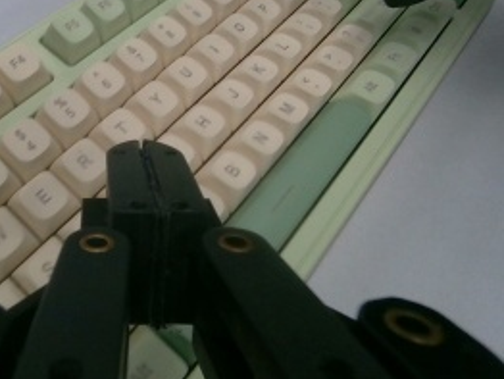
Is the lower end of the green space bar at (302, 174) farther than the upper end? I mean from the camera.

no

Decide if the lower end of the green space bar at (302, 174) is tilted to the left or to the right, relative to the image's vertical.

left

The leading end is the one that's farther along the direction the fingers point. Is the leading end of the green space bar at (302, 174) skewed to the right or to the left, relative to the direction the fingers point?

right

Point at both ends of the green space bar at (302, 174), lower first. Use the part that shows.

(247, 241) and (362, 101)

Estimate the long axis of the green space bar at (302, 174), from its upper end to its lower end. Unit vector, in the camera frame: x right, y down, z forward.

x=-0.53, y=0.62, z=-0.58

